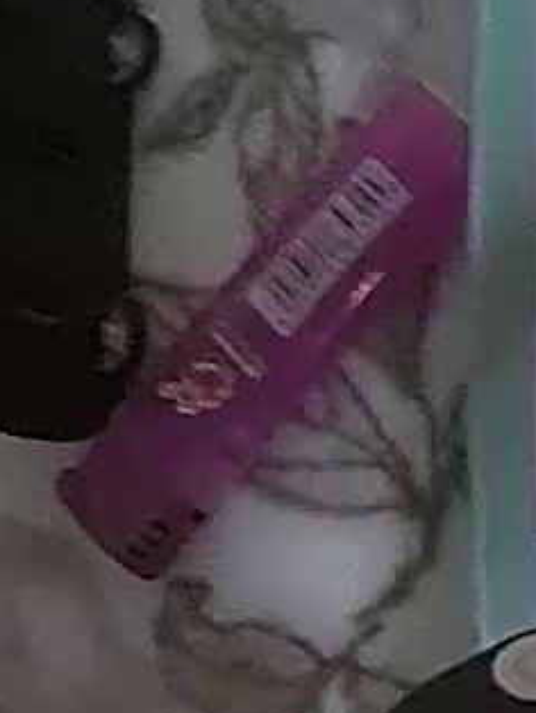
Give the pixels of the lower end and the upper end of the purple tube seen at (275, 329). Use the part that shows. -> (100, 546) and (460, 117)
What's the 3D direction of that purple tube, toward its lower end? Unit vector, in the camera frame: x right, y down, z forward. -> [-0.65, 0.74, 0.16]
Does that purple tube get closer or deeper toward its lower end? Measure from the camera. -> deeper
